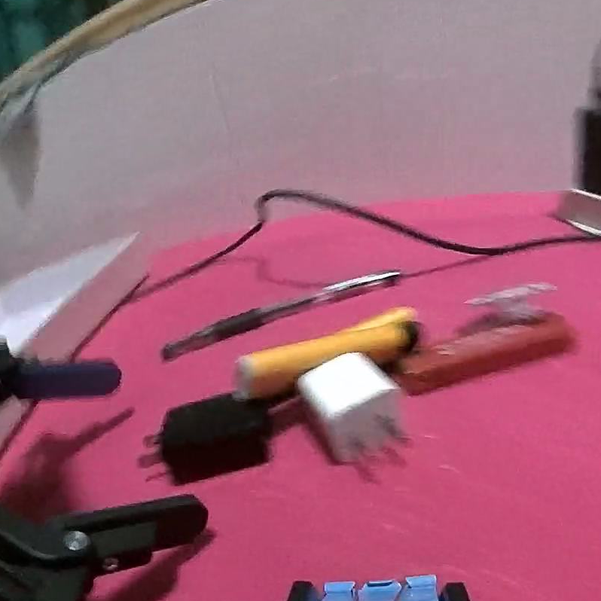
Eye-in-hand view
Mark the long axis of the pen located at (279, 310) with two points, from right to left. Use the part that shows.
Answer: (402, 274) and (160, 355)
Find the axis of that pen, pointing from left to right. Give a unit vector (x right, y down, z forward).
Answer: x=0.95, y=-0.30, z=0.03
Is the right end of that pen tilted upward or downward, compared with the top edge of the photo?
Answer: Upward.
